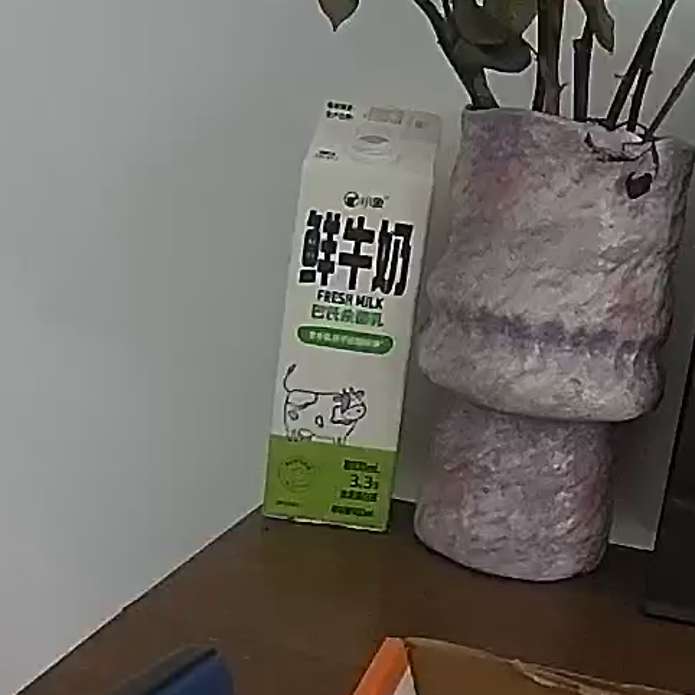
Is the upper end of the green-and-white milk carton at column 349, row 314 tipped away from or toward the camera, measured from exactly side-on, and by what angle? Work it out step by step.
Ends: upper column 383, row 106; lower column 321, row 523
Axis, lower to upper (right, down, forward): [0.14, -0.98, -0.17]
Result: 8° toward.
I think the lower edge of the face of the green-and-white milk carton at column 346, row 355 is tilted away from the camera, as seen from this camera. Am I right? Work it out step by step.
Normal (right, down, forward): [-0.09, 0.17, -0.98]
Result: Yes.
